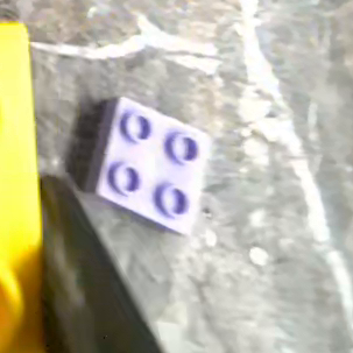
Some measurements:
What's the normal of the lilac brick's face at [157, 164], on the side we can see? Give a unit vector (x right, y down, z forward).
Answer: (0.33, 0.00, -0.94)
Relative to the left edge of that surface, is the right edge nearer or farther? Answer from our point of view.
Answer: farther
